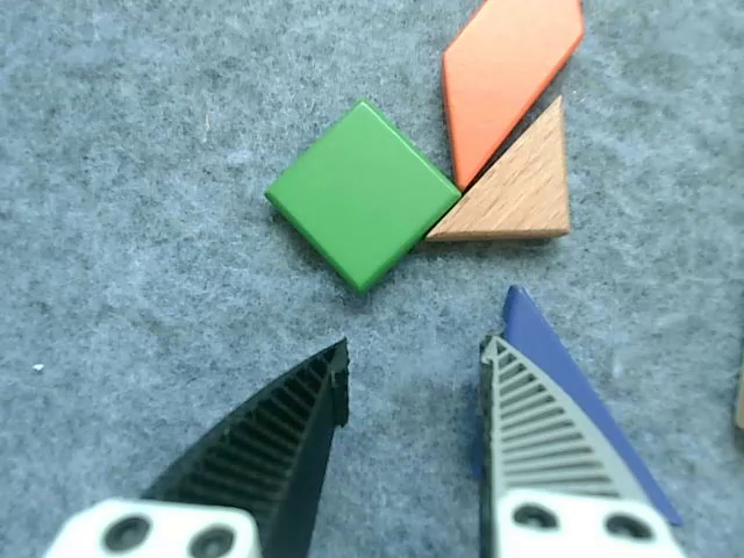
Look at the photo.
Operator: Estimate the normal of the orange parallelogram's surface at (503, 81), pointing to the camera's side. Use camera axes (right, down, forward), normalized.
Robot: [-0.06, -0.06, -1.00]
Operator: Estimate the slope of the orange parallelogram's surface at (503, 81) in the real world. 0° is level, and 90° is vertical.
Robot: 2°
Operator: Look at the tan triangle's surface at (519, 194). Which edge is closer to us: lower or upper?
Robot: lower
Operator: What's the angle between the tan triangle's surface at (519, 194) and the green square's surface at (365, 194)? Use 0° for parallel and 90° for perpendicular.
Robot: 1°
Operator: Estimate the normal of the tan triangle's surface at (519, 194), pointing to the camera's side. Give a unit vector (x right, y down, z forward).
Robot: [-0.03, -0.11, -0.99]
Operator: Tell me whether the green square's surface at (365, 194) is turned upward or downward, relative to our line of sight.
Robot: up
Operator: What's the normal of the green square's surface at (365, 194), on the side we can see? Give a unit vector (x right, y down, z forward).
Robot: [-0.04, -0.10, -0.99]
